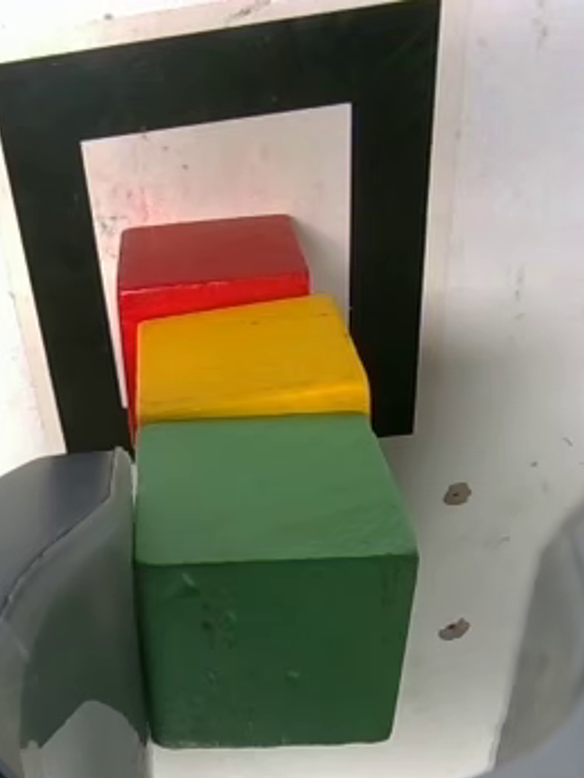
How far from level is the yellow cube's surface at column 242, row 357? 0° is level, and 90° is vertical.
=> 87°
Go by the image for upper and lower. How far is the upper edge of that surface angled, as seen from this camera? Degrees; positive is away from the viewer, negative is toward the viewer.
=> 66
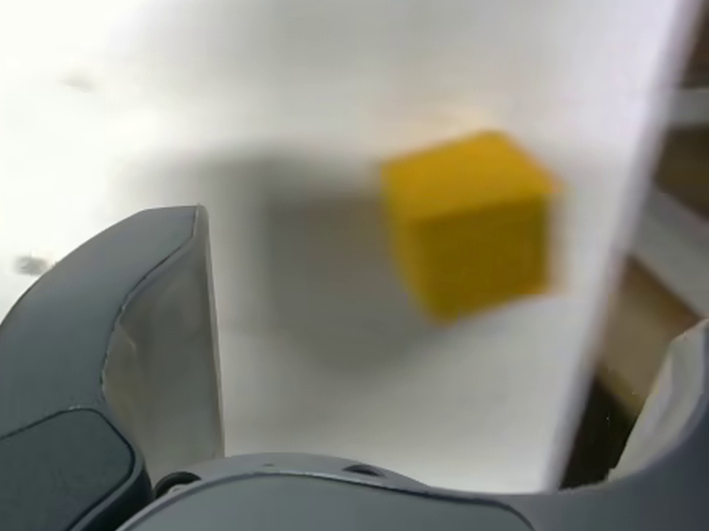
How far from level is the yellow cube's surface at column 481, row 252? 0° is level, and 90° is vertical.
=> 3°
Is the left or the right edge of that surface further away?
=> right
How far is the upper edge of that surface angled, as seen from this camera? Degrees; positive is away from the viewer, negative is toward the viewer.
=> -33
